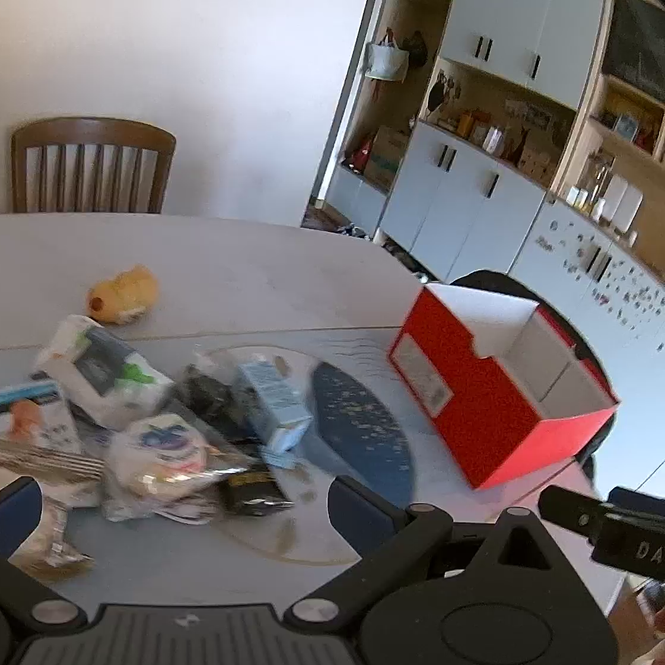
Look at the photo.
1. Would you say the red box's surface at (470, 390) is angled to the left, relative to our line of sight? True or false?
True.
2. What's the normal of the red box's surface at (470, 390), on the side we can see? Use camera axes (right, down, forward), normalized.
[-0.81, -0.03, -0.59]
